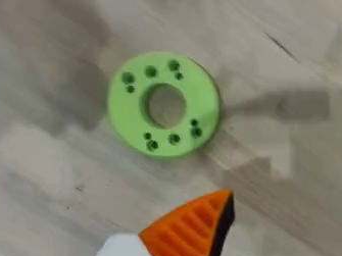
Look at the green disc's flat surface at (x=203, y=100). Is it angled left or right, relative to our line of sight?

left

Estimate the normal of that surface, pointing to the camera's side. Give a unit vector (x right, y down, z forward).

(-0.23, 0.05, -0.97)

